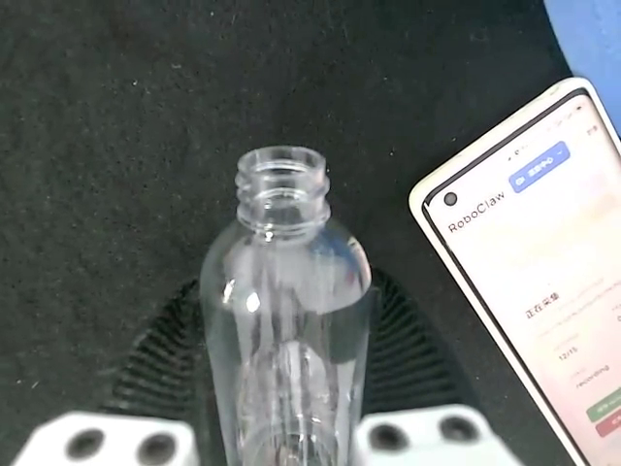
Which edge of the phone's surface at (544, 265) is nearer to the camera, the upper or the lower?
Upper
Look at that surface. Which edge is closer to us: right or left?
Left
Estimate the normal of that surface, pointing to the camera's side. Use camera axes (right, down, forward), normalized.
(0.08, 0.22, -0.97)
